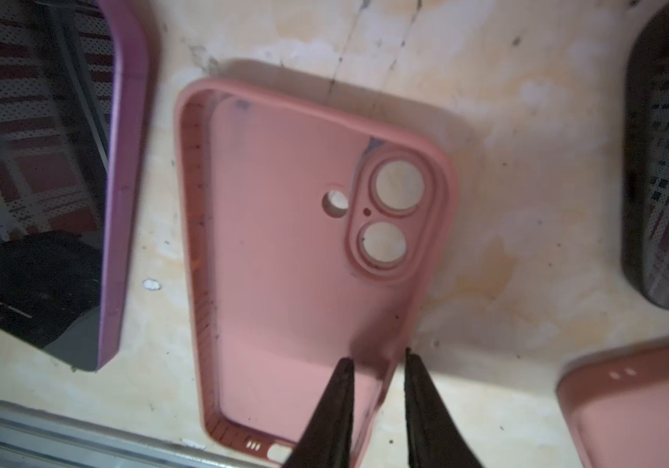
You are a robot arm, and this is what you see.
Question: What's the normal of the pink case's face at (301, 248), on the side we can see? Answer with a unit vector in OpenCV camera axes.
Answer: [-0.28, 0.40, -0.87]

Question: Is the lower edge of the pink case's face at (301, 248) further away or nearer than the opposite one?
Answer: further away

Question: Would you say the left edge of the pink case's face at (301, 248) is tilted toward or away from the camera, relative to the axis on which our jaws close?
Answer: away

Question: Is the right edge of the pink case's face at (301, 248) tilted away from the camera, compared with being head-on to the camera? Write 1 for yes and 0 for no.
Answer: 0

